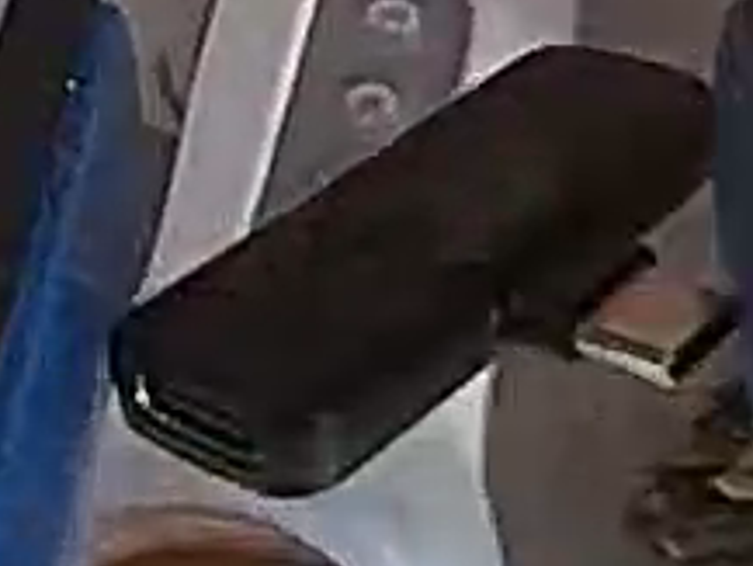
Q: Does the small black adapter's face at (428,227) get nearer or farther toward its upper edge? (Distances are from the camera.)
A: farther
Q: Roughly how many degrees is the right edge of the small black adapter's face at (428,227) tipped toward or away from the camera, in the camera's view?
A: 2° toward the camera
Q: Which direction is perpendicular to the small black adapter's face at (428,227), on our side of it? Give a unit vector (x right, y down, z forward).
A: [-0.04, -0.58, -0.81]
